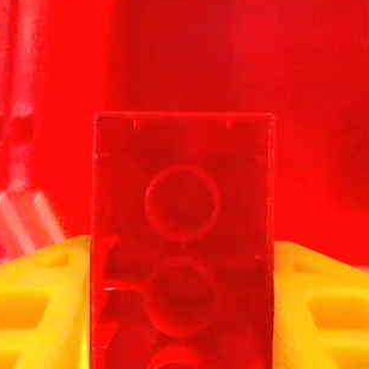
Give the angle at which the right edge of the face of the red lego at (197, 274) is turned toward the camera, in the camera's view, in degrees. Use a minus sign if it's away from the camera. 6
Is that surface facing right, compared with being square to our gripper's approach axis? no
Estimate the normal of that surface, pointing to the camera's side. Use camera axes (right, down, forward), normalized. x=-0.13, y=0.03, z=-0.99
